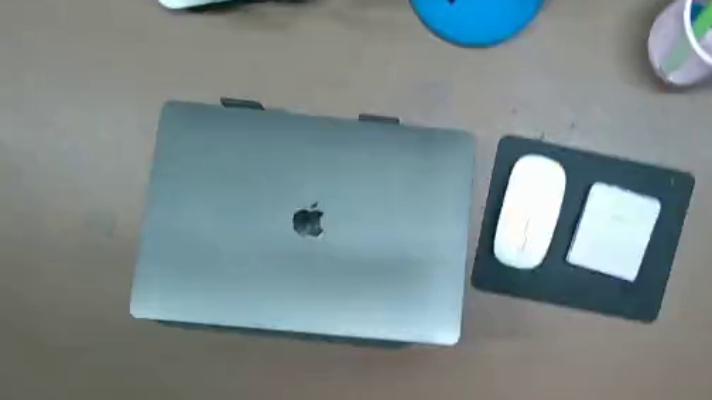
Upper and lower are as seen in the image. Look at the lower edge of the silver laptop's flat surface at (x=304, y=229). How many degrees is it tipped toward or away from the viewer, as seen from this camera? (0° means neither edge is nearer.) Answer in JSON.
{"direction": "toward", "degrees": 16}
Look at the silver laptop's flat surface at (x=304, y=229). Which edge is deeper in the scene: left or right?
left
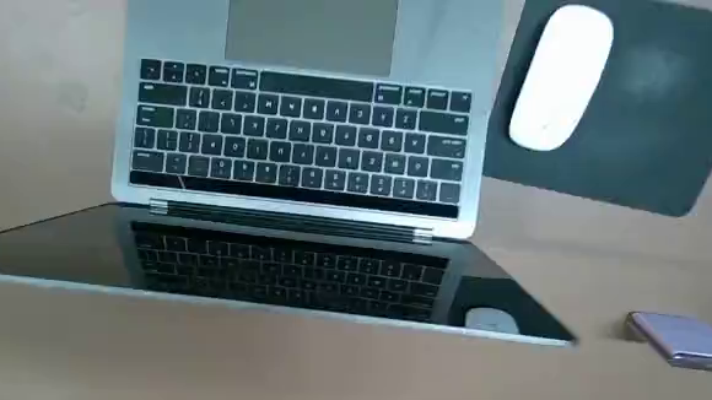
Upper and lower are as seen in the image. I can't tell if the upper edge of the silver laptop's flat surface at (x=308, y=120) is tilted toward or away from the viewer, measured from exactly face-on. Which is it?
away
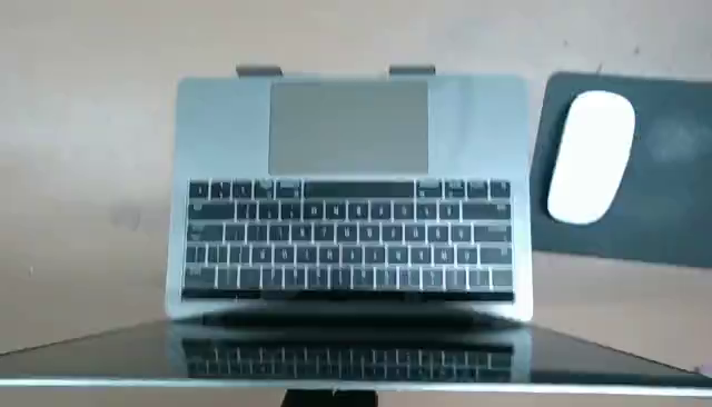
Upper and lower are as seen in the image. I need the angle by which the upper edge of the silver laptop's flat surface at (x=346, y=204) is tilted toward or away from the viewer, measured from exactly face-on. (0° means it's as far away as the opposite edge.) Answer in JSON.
{"direction": "away", "degrees": 13}
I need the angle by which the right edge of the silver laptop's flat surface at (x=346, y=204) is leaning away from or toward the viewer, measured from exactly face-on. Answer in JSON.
{"direction": "toward", "degrees": 5}
